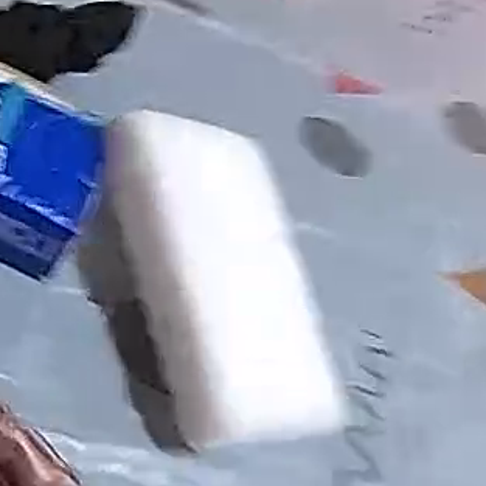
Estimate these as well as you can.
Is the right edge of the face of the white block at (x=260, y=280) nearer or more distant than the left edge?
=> More distant.
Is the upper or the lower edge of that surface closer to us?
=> Lower.
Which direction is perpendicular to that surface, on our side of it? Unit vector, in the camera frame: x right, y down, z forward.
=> x=0.72, y=-0.42, z=-0.56
